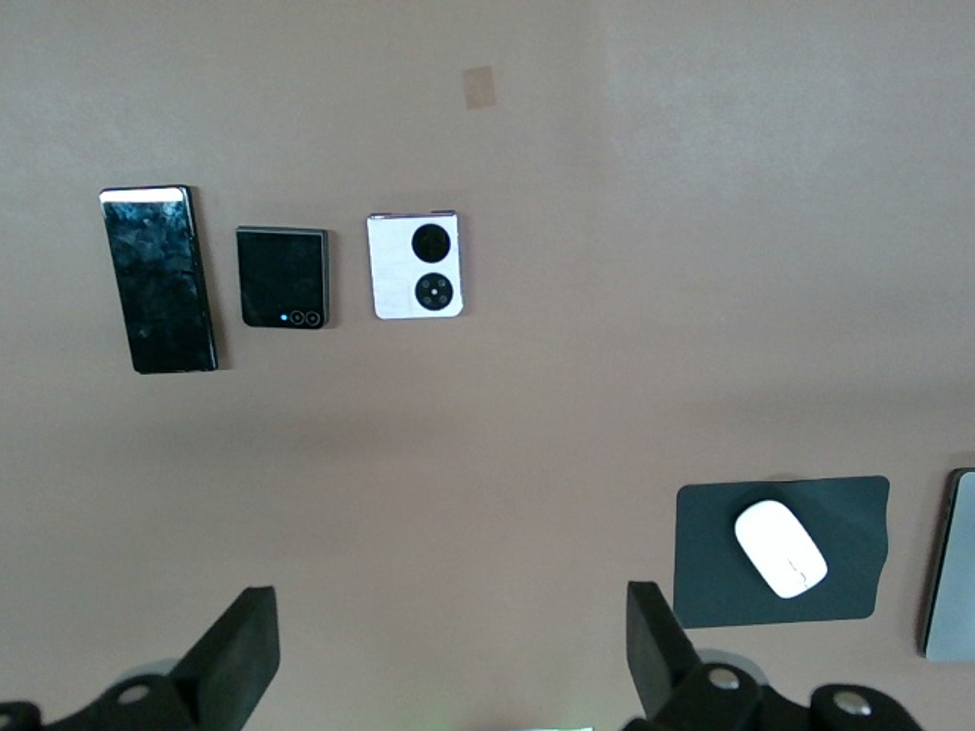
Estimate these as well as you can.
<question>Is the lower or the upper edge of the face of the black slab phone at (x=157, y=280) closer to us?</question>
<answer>the upper edge</answer>
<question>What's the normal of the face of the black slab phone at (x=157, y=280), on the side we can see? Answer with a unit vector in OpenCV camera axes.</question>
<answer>x=0.01, y=0.25, z=-0.97</answer>
